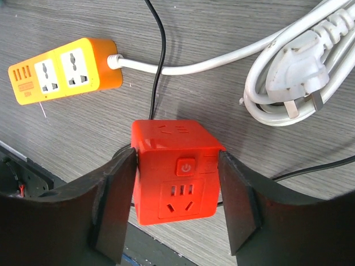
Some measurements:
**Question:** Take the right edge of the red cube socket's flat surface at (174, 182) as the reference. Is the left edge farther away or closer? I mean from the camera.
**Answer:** Closer.

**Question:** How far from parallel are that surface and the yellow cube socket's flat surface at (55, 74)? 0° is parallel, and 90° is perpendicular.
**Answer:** 44°.

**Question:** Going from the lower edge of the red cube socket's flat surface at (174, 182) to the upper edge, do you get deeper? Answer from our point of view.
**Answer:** Nope.

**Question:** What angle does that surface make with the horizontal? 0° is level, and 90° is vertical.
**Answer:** 45°.

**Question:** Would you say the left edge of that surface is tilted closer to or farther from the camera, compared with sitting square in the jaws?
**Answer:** Closer.

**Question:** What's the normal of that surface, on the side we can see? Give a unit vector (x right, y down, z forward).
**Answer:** [0.27, 0.33, -0.91]

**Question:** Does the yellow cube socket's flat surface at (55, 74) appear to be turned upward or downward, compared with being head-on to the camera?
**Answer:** Down.

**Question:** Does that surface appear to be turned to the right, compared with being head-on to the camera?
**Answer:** Nope.

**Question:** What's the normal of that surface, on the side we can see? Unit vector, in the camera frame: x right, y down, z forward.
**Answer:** [-0.49, 0.28, -0.83]

